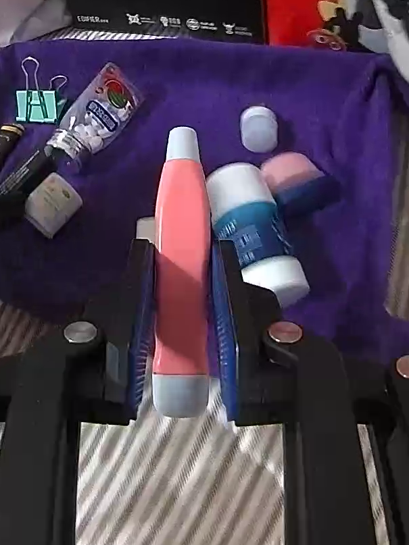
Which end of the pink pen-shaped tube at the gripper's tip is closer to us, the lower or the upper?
the lower end

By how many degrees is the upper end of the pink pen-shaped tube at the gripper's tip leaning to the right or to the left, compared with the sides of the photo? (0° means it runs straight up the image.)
0 deg

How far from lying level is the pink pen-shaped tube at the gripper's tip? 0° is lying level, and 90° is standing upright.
12 deg

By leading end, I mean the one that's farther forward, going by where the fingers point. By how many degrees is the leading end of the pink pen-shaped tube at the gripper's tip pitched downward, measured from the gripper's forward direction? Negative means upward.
-45

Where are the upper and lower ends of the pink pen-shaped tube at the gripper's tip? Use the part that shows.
x=181, y=127 and x=181, y=417

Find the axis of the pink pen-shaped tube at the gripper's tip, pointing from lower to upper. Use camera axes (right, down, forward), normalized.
x=-0.02, y=-0.98, z=0.22

